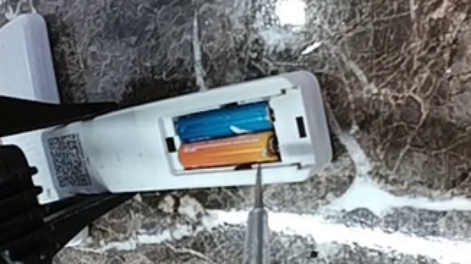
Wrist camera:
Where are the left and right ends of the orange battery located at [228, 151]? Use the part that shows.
[179, 158] and [278, 145]
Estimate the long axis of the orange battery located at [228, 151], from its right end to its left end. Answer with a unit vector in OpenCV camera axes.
x=-0.78, y=0.12, z=0.61
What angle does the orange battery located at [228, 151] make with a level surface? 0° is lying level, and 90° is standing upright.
1 degree
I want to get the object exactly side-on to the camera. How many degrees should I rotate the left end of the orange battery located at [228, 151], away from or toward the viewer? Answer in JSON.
{"turn": "toward", "degrees": 39}
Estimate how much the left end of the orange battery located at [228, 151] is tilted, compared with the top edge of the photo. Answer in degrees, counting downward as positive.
7
